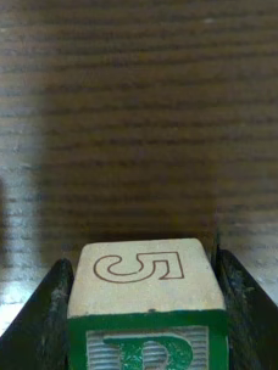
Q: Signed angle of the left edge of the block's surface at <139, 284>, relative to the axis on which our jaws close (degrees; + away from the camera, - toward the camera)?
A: 3
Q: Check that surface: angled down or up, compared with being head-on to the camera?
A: up
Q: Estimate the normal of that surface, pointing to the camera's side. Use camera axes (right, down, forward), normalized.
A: x=-0.04, y=-0.95, z=-0.31
